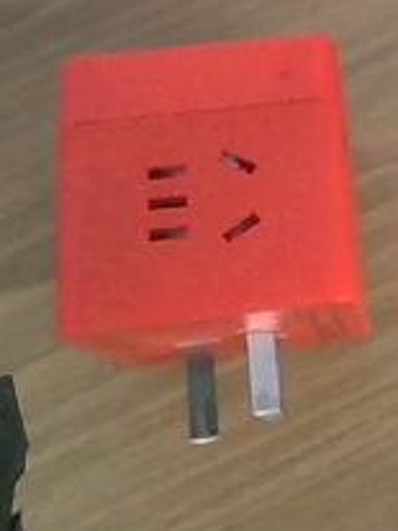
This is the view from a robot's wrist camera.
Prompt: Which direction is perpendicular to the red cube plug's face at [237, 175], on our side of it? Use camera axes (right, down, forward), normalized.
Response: (-0.20, -0.19, -0.96)

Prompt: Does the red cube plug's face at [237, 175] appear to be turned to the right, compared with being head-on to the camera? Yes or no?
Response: No.

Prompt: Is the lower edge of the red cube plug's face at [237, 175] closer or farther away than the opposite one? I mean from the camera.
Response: Closer.

